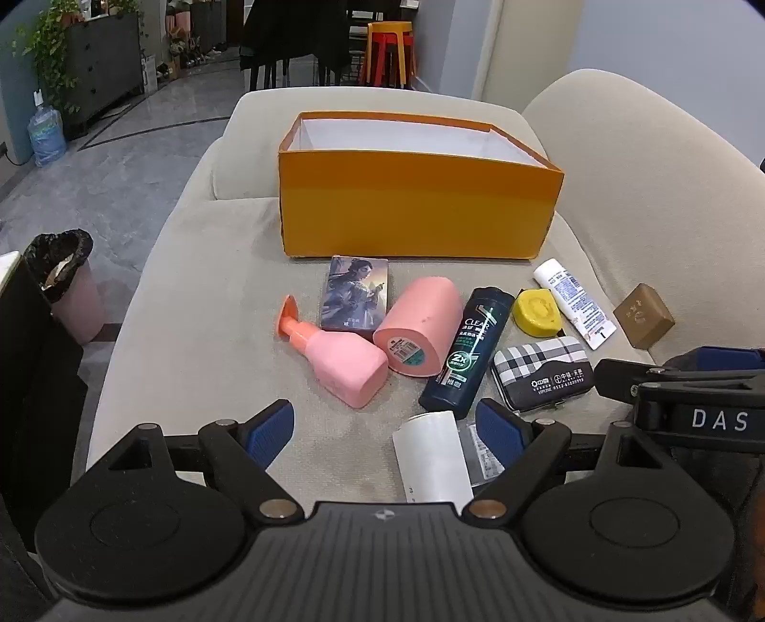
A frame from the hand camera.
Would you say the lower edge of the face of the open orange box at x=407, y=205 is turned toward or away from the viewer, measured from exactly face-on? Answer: away
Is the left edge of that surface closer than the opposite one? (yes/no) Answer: yes
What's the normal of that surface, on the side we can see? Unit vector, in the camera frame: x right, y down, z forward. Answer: [0.11, 0.69, -0.71]
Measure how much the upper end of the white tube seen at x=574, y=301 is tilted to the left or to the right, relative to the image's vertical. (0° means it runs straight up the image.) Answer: left by 38°
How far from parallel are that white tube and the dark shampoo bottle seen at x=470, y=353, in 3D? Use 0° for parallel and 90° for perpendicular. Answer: 62°
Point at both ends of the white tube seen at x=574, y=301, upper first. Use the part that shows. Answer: x=543, y=262 and x=605, y=342
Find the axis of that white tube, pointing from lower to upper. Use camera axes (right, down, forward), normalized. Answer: [-0.54, -0.78, 0.33]
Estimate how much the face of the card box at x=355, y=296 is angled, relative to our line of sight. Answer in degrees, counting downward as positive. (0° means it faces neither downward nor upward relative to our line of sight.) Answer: -41
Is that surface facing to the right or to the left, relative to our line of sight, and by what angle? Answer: right by 1°
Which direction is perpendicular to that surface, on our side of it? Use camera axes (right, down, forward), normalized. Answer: [0.08, -0.62, -0.78]
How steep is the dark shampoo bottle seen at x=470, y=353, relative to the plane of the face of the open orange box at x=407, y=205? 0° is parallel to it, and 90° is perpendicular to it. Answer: 56°
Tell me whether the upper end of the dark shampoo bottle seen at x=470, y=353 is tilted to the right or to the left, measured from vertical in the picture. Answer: right
